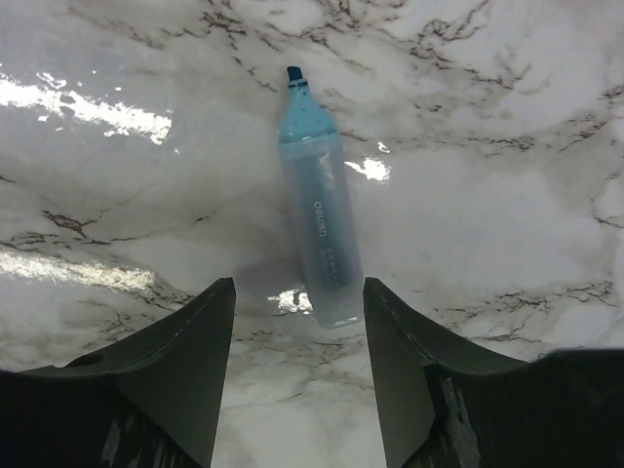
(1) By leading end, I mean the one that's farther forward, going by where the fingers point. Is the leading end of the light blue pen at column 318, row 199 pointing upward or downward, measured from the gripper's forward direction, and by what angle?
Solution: up by 57 degrees
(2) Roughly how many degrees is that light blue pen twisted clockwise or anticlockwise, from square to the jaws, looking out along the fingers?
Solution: anticlockwise by 11 degrees
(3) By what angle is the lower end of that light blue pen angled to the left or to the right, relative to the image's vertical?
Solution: right by 10 degrees
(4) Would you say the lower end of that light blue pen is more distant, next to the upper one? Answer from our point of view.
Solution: yep
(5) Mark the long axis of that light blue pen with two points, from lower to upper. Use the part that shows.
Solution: column 340, row 325 and column 295, row 65
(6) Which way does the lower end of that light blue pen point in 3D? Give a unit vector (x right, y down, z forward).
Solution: x=0.17, y=0.95, z=0.27
